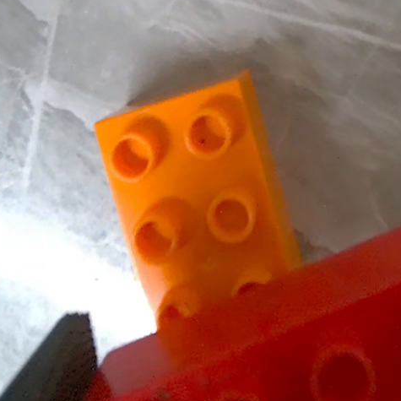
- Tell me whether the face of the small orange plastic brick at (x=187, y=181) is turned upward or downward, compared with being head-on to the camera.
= Downward.
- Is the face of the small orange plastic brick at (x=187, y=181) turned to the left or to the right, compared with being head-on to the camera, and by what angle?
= 11 deg to the left.
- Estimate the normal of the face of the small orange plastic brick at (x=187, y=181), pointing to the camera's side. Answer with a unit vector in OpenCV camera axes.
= x=-0.16, y=0.28, z=-0.95
